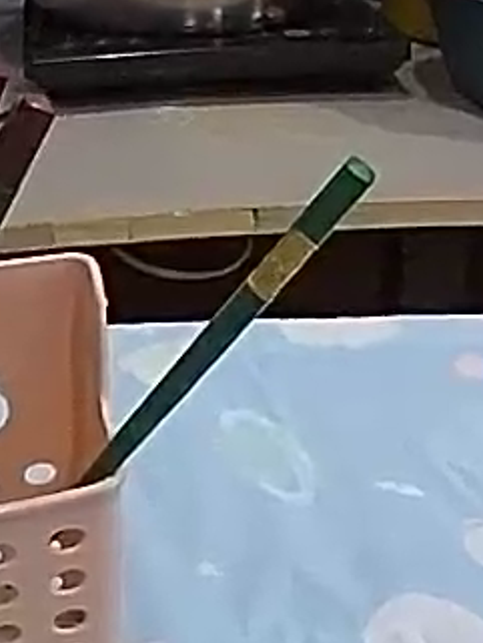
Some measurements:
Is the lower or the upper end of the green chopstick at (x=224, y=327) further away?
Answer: lower
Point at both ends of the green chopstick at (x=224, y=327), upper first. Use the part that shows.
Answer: (x=366, y=163) and (x=81, y=491)
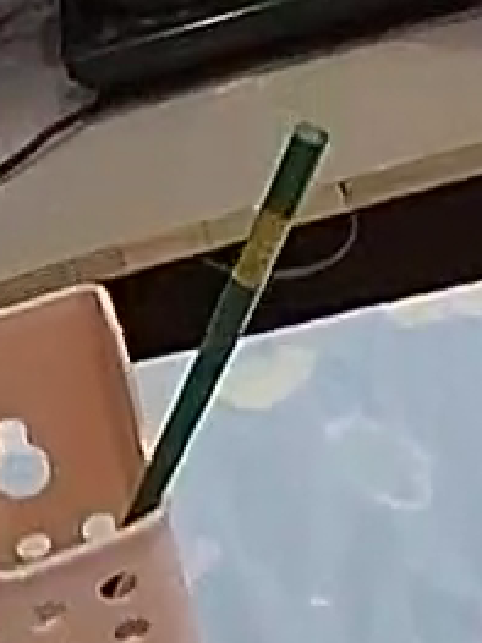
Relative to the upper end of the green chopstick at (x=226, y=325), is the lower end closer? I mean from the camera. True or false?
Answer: false
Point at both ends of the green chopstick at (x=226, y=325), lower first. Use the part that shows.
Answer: (x=133, y=525) and (x=316, y=124)
